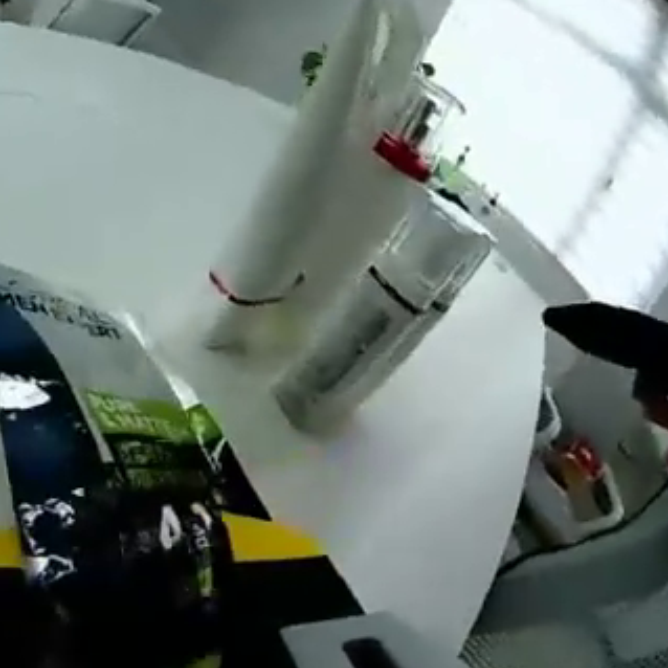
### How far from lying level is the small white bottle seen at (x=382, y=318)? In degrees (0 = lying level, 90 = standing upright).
85°.

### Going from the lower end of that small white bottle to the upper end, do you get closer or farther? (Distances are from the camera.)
Closer.

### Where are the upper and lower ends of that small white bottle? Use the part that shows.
(x=467, y=212) and (x=287, y=417)

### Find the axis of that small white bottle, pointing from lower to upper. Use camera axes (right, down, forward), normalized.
[0.63, -0.68, -0.36]

